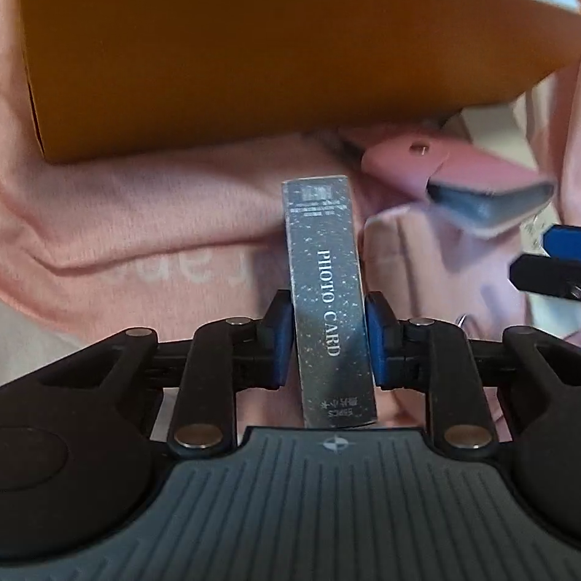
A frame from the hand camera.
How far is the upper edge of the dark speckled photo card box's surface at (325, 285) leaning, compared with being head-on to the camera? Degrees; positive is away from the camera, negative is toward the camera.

15

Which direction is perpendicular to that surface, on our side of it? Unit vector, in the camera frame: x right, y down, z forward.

x=-0.04, y=-0.26, z=-0.97

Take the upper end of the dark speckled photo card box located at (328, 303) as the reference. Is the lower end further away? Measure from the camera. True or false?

false

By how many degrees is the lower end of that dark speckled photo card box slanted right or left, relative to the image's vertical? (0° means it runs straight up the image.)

right by 7 degrees

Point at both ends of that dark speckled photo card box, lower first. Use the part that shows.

(344, 428) and (313, 177)

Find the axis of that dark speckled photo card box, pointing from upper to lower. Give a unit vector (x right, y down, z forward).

x=0.09, y=0.96, z=-0.26

